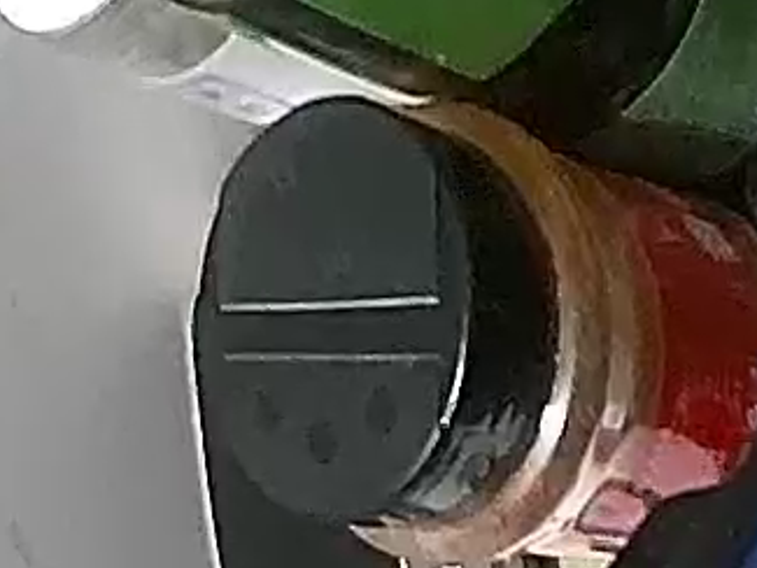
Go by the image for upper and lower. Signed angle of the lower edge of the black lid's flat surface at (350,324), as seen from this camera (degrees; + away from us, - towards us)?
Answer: -8
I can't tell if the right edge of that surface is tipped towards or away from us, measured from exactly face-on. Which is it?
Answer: towards
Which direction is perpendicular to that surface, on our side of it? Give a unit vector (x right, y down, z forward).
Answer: x=-0.65, y=-0.12, z=-0.75
